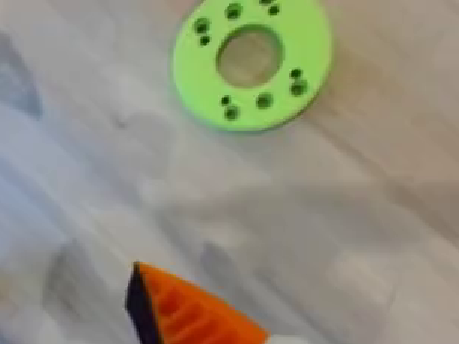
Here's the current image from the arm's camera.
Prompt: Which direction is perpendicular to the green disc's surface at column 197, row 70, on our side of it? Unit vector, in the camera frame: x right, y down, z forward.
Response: (0.03, 0.00, -1.00)

